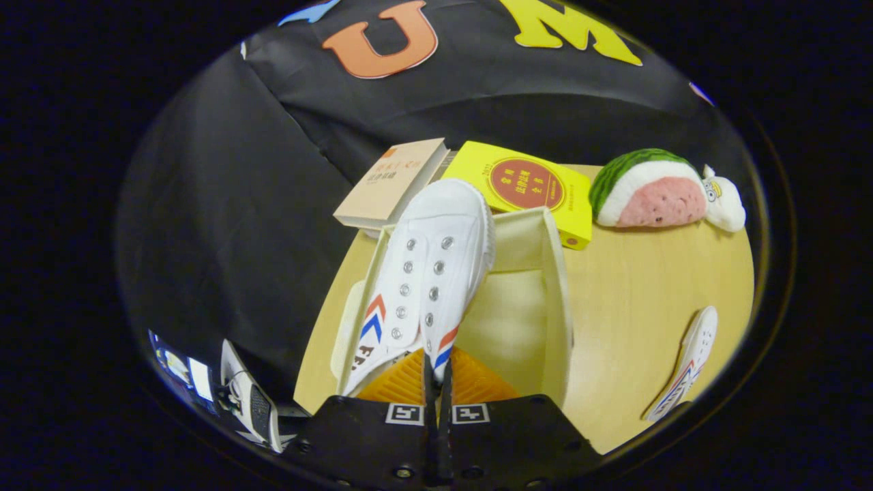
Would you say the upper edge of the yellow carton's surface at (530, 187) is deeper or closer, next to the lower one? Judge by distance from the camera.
Deeper.
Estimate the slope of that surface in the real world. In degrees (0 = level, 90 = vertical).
20°.
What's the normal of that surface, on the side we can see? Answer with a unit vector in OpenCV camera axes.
(-0.10, -0.42, -0.90)
